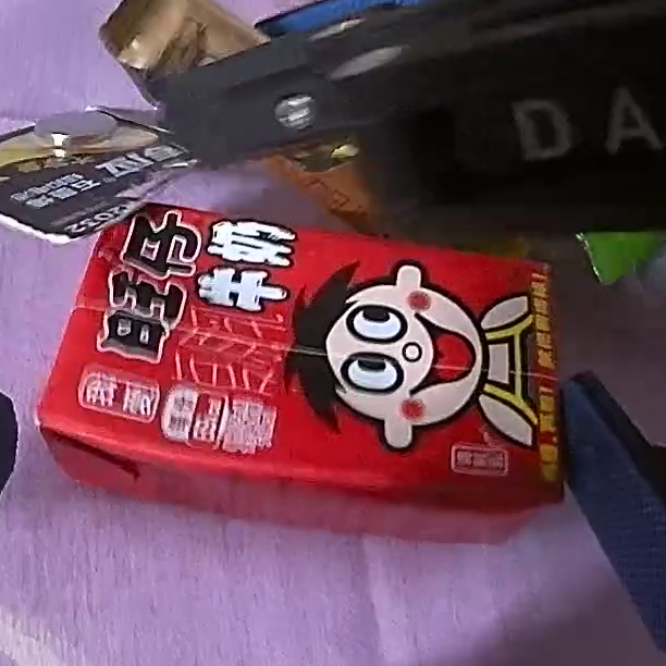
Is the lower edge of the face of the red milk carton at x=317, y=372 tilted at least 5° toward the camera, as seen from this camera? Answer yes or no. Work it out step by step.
Normal (right, down, forward): (0.13, -0.44, -0.89)
Result: yes
